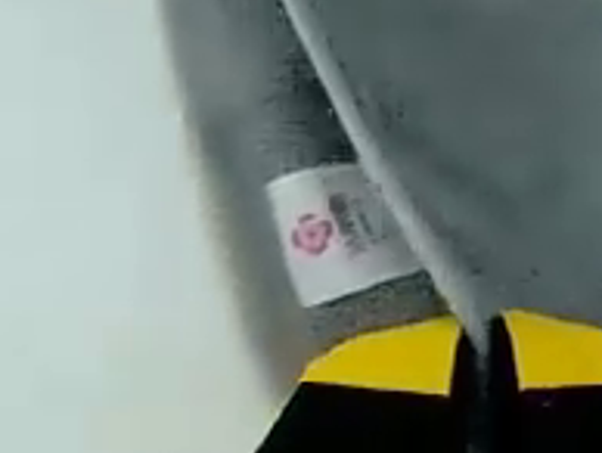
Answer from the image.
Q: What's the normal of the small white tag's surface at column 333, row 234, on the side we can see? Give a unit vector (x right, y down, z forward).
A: (0.17, -0.39, -0.91)
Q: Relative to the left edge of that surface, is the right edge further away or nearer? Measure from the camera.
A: Further away
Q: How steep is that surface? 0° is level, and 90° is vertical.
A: 3°
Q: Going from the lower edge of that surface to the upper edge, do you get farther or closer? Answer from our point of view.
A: Farther
